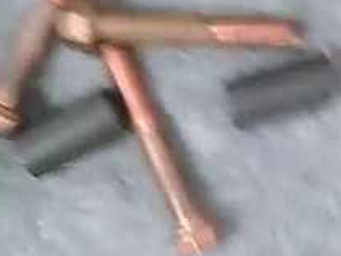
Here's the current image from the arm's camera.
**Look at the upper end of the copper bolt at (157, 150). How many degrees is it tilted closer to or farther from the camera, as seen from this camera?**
11 deg farther

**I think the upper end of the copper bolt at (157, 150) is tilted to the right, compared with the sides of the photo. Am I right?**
no

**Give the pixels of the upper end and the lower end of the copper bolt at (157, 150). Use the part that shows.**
(111, 40) and (200, 252)

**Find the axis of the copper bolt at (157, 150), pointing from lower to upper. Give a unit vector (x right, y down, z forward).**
(-0.37, -0.91, 0.21)

